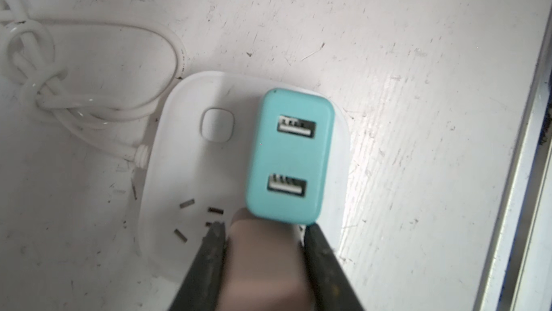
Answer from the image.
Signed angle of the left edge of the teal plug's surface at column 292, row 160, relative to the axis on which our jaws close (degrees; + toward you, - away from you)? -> 1
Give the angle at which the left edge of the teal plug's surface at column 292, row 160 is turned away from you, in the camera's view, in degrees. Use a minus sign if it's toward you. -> -7
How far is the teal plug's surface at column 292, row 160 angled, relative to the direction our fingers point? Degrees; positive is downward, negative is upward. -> -35
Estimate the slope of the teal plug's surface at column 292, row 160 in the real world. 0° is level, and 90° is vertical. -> 1°
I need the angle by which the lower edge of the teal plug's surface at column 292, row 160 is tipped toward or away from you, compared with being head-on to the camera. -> away by 7°
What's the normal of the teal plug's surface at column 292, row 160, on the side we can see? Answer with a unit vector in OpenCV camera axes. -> [0.07, 0.10, -0.99]
